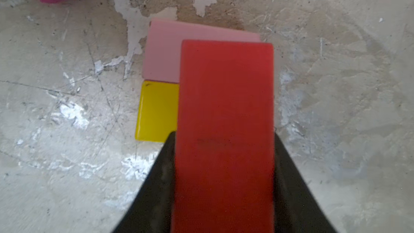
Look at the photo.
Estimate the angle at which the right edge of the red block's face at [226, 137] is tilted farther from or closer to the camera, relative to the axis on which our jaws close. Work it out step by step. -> Normal (right, down, forward): x=-0.04, y=0.26, z=-0.97
Line between the fingertips: x=1.00, y=0.00, z=-0.04
Result: 0 deg
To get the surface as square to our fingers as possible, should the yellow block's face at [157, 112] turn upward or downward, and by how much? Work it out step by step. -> Normal (right, down, forward): x=0.02, y=0.32, z=-0.95
Fingers: x=0.03, y=-0.75, z=0.66
Result: Turn it 30 deg downward
